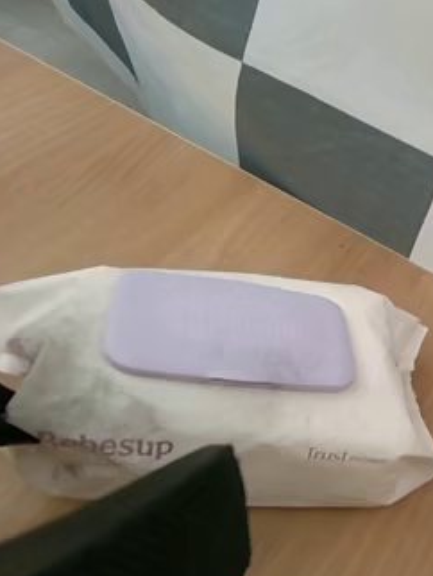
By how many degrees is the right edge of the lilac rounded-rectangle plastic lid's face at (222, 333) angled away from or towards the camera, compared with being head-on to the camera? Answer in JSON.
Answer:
{"direction": "away", "degrees": 8}
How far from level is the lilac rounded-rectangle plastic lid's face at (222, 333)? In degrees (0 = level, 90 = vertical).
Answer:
6 degrees
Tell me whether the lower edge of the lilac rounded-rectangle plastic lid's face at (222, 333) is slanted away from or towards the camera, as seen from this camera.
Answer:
Towards
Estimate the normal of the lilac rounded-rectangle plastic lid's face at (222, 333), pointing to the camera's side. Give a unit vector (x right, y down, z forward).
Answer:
(0.11, -0.58, -0.81)
